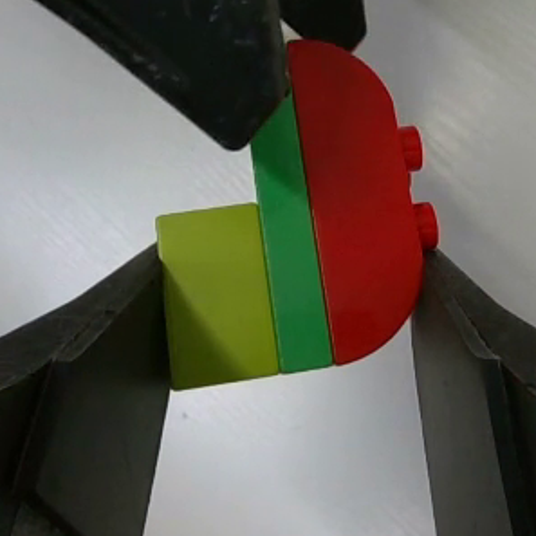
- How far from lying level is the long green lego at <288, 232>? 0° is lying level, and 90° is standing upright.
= 9 deg
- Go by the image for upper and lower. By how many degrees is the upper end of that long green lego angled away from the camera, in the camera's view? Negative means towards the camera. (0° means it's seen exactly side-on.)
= 11
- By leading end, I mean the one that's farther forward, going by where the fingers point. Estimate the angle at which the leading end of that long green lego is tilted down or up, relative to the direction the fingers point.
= 25 deg up
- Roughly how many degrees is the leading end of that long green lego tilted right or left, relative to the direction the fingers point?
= 9 deg left
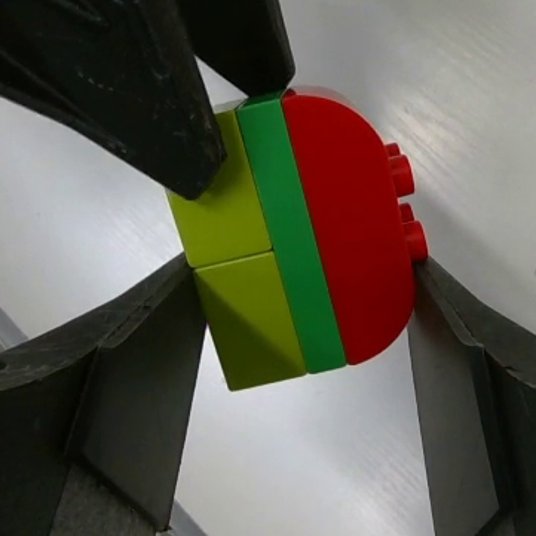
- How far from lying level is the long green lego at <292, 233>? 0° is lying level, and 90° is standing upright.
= 15 deg
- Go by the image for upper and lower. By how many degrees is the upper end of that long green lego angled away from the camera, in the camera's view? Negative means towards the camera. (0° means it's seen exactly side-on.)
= -15
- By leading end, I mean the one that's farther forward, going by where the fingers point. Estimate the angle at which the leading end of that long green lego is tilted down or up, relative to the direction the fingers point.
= 51 deg up
